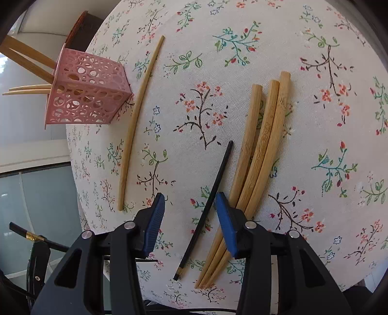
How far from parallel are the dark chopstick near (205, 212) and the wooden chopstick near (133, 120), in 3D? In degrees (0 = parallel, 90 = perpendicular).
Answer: 3°
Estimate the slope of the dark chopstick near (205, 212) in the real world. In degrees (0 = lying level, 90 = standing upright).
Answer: 0°
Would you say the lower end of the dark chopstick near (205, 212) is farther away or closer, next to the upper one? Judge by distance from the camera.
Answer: farther away
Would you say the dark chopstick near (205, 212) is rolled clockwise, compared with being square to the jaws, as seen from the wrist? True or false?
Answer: true
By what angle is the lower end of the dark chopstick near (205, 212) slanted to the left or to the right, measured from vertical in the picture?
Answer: left by 22°
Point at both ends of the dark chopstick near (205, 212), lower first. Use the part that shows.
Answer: (174, 280) and (231, 140)
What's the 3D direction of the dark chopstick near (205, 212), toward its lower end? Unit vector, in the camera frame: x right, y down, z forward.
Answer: (-0.27, 0.93, 0.26)
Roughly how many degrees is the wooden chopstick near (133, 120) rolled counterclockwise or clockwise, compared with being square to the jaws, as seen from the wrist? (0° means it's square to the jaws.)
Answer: CW by 18°
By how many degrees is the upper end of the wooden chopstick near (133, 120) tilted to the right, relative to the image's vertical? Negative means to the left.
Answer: 14
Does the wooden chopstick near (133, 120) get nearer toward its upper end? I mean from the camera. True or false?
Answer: true
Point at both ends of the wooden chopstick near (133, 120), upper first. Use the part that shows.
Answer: (163, 35) and (120, 210)
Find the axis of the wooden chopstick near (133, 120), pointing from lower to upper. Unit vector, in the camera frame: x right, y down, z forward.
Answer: (0.31, -0.91, -0.28)
